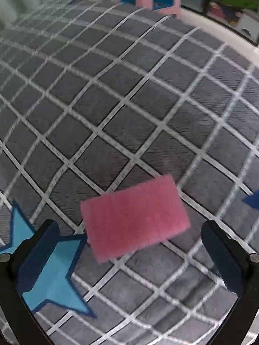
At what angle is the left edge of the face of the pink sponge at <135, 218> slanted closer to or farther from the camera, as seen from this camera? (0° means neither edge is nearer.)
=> Closer to the camera by 2 deg.
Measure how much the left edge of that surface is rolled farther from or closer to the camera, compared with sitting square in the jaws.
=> 0 deg.
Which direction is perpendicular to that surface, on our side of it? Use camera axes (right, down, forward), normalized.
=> x=0.01, y=-0.20, z=-0.98
